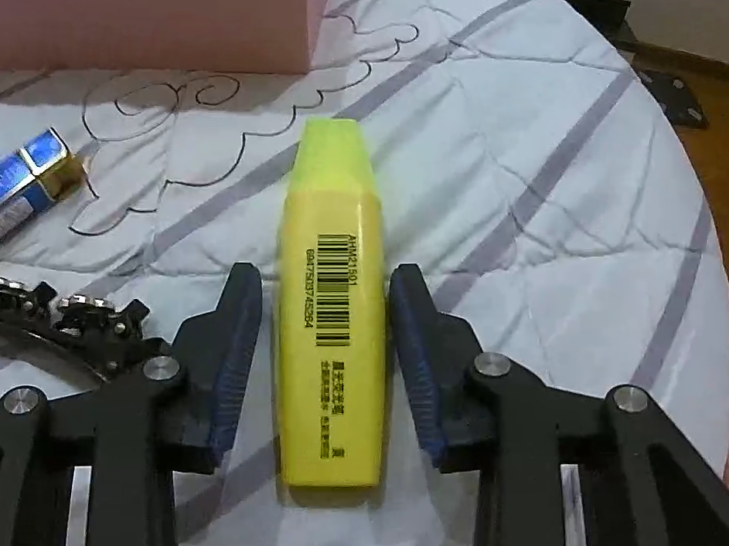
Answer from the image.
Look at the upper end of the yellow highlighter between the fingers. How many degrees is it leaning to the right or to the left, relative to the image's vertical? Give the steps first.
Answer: Ends: upper (334, 119); lower (329, 487)
Result: To the right by 1°
